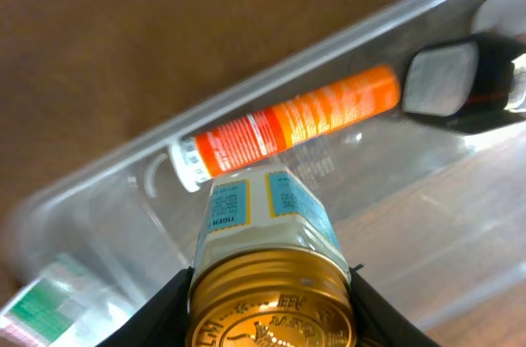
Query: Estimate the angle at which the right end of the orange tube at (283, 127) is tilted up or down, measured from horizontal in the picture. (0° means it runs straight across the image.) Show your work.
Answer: Ends: right (398, 82); left (175, 170)
Result: 22 degrees up
